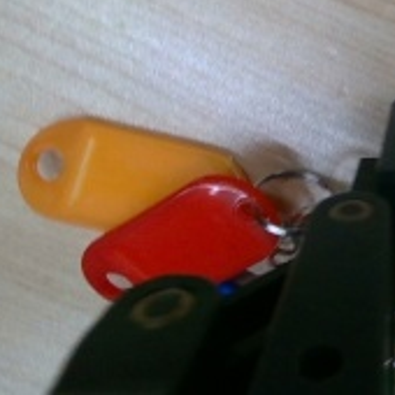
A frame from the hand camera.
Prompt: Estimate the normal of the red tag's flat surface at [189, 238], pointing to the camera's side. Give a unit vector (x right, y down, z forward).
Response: (-0.45, 0.47, -0.76)

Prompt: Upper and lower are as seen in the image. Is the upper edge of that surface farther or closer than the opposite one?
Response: closer

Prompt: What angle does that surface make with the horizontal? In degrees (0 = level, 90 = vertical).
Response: 8°

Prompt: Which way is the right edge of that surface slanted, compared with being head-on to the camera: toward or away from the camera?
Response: toward

